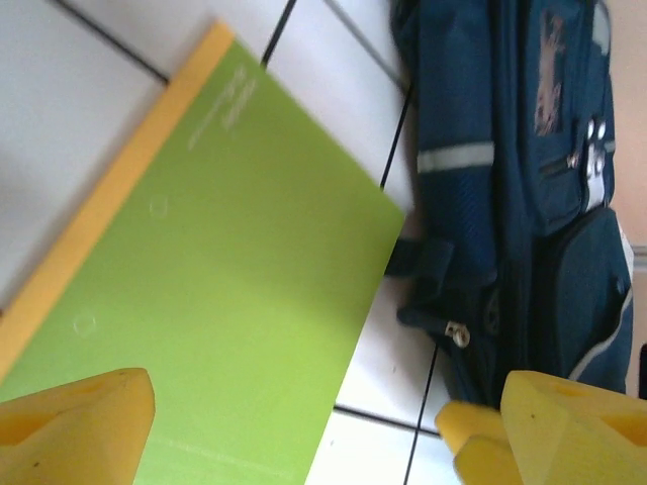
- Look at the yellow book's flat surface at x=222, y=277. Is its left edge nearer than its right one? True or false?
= True
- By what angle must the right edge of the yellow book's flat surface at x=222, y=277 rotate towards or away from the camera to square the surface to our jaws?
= Turn it towards the camera by 43 degrees
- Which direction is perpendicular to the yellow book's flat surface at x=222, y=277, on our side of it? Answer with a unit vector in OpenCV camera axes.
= (0.68, 0.00, -0.74)
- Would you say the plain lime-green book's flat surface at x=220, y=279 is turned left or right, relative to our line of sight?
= Right
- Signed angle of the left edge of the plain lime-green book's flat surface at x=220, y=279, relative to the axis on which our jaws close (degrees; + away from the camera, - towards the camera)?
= -43
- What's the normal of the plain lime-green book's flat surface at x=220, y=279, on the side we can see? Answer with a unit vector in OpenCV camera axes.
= (0.68, 0.00, -0.74)
